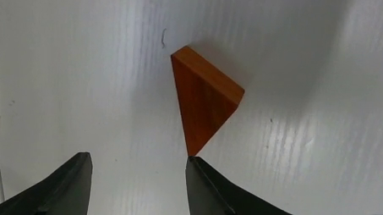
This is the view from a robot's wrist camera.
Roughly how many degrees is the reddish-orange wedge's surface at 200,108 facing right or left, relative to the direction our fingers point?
left by 26°
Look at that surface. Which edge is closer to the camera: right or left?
right
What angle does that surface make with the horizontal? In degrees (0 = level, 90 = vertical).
2°
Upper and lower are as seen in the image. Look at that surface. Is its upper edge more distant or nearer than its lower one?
nearer
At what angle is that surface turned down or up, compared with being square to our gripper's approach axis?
up by 28°
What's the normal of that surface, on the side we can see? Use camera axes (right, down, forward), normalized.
[-0.26, 0.29, -0.92]
